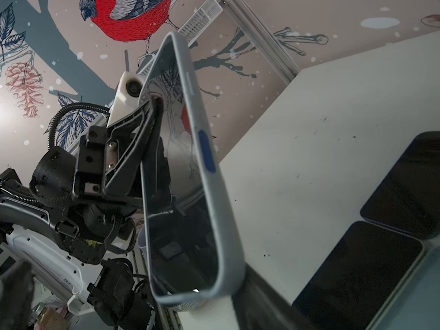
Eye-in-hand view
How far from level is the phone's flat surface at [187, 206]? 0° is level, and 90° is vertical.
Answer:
36°
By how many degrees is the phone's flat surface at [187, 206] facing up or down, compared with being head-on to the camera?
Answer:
up by 5°
